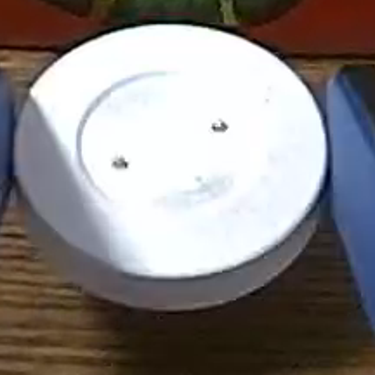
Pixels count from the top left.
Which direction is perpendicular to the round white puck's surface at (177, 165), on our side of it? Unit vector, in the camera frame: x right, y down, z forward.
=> [0.02, -0.52, -0.86]
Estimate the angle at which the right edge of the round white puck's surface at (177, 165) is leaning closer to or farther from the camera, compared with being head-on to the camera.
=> 1° farther from the camera
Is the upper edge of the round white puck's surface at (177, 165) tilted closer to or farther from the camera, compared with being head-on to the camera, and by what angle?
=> 32° farther from the camera
